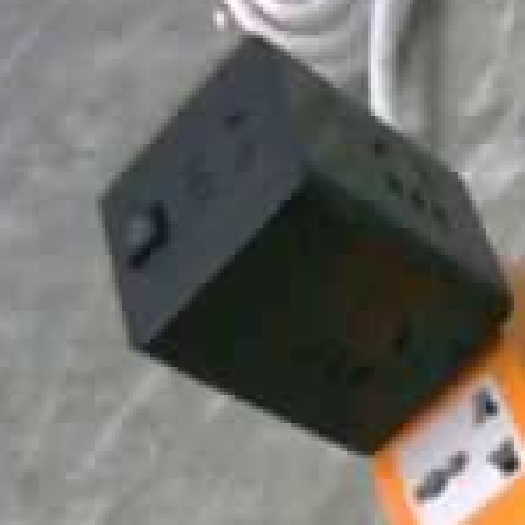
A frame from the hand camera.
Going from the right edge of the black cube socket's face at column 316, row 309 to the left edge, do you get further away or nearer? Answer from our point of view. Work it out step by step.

Normal (right, down, forward): x=0.13, y=0.55, z=-0.82
Result: Nearer

